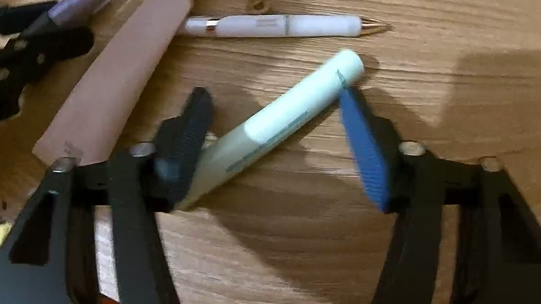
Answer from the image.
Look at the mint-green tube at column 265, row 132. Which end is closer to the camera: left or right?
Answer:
left
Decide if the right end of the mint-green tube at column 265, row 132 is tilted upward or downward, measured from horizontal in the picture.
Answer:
up
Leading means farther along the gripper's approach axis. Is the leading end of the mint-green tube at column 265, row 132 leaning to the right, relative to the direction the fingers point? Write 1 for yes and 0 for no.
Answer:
1
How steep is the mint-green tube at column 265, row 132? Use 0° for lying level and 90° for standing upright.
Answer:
0 degrees
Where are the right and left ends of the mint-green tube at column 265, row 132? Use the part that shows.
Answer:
column 357, row 54 and column 168, row 201
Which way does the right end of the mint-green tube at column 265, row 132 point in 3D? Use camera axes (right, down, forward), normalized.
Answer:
x=0.77, y=-0.63, z=0.12
